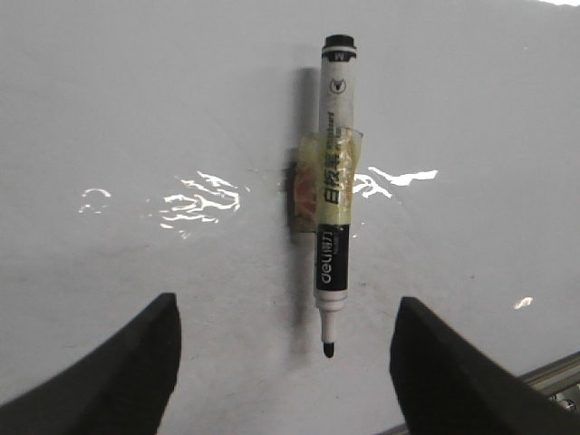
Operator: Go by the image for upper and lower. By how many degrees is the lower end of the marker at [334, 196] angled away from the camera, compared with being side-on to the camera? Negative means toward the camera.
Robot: 2
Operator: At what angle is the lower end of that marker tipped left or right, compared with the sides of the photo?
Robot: left by 2°
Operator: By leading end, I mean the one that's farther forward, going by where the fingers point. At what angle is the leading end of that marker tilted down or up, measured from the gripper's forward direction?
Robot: up by 72°
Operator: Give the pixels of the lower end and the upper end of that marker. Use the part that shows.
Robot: [329, 357] and [339, 34]
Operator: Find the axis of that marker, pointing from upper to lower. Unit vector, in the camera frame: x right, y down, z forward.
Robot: x=-0.03, y=1.00, z=0.08
